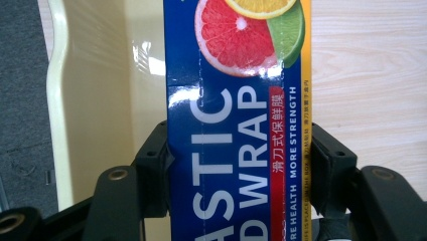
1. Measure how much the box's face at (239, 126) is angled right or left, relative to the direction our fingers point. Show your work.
Normal (right, down, forward): (0.00, 0.02, -1.00)
Fingers: (0.00, -0.30, 0.95)
Result: 0 deg.
